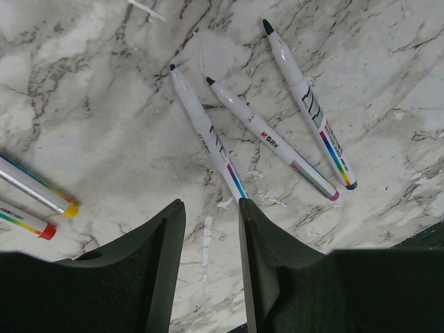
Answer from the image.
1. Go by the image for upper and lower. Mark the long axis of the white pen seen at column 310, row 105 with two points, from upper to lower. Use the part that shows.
column 263, row 20 and column 354, row 188
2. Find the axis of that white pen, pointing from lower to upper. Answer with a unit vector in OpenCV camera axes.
x=-0.58, y=-0.62, z=-0.53
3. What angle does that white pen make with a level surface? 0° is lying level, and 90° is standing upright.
2 degrees.
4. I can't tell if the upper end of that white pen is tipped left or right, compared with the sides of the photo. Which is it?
Left.
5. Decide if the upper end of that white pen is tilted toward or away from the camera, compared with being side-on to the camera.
Toward the camera.
